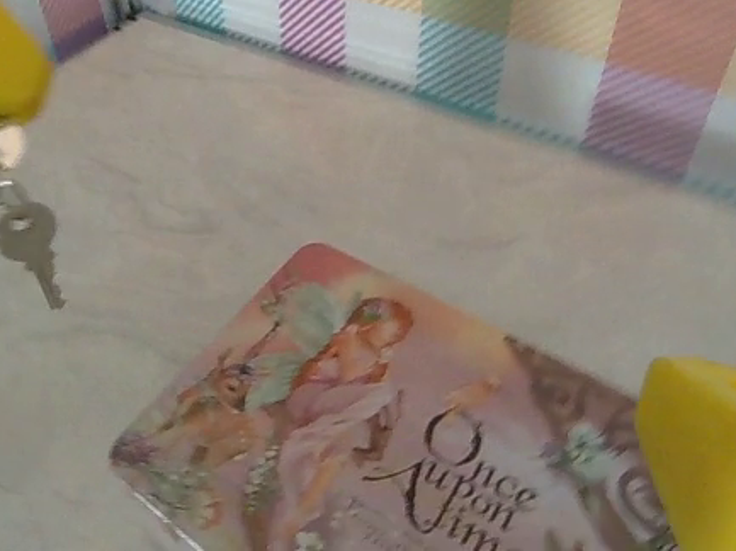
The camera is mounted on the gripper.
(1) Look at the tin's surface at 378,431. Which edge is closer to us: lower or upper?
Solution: Lower
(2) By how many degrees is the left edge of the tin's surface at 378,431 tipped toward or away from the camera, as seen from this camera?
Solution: 3° toward
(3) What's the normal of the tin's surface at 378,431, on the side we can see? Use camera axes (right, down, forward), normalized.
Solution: [0.02, -0.63, -0.78]
